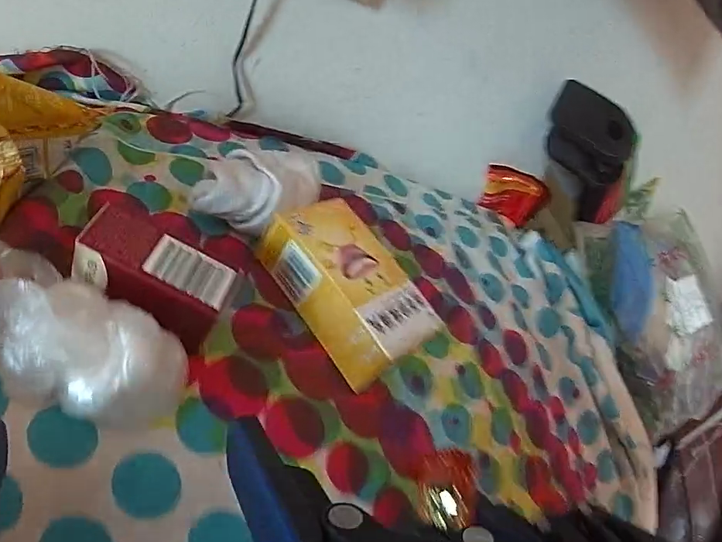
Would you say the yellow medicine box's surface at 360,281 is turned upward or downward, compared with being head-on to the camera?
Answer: Up.
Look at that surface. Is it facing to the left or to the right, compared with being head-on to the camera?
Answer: Right.
